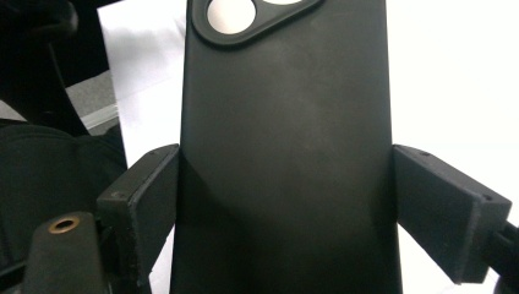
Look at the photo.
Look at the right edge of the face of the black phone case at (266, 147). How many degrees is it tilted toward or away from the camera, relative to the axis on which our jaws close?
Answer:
5 degrees toward
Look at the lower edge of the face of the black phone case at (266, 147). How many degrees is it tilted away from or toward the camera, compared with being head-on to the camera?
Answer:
9 degrees toward
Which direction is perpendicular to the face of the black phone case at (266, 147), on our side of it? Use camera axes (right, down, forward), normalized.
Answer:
x=-0.08, y=-0.15, z=-0.99
